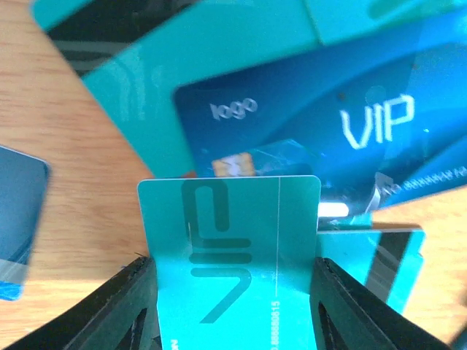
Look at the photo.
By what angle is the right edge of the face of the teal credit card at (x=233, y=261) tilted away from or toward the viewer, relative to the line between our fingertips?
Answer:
away by 2°
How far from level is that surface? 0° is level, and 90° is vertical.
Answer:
6°
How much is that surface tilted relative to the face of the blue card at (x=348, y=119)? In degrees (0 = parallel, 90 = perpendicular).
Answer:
6°
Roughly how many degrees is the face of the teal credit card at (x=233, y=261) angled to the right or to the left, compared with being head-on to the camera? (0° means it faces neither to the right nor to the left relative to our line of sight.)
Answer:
right by 2°
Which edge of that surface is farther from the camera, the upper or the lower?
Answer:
lower
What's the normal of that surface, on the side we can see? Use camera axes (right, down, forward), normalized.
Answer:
[0.02, 0.33, -0.94]
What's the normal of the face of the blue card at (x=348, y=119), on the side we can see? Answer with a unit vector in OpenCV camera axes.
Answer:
[0.10, 0.38, -0.92]
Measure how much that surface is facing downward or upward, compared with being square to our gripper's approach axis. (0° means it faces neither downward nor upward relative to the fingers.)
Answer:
up by 4°
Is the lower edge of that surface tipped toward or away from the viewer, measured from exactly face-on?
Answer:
away
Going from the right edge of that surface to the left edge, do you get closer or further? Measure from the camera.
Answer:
closer
